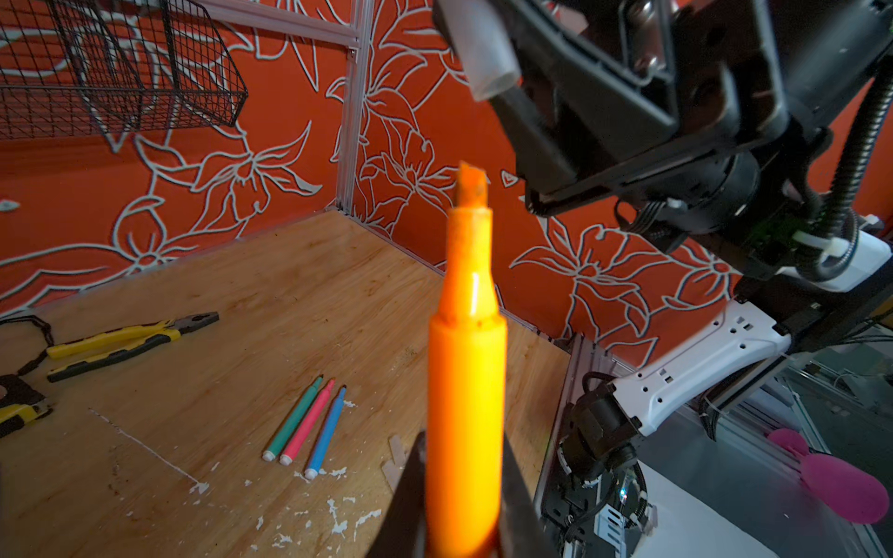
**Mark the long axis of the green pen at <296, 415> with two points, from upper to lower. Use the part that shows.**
<322, 376> and <267, 461>

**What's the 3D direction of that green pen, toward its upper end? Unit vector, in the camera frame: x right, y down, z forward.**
[0.21, -0.54, 0.82]

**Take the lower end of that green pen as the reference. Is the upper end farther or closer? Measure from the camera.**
farther

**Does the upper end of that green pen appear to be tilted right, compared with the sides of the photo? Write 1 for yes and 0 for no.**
1

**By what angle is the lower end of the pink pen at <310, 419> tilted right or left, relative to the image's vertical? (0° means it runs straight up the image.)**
left by 31°

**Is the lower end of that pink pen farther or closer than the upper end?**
closer

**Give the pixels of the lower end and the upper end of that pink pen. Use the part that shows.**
<283, 464> and <334, 379>

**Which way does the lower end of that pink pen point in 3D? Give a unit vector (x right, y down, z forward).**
[-0.21, 0.53, -0.82]

